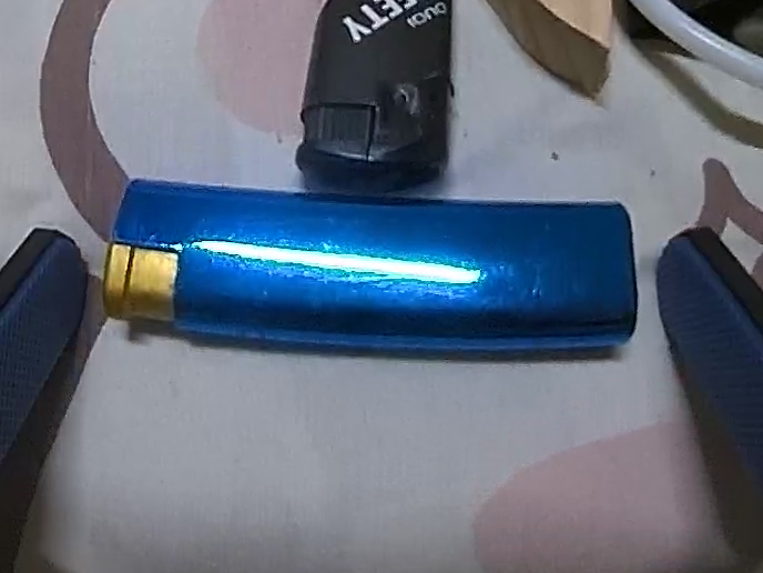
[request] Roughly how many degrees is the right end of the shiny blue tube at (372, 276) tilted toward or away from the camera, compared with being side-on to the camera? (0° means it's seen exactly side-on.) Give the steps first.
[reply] Ends: right (636, 275); left (109, 253)
Axis, left to right (right, down, forward): [1.00, 0.04, 0.02]
Result: 0 degrees
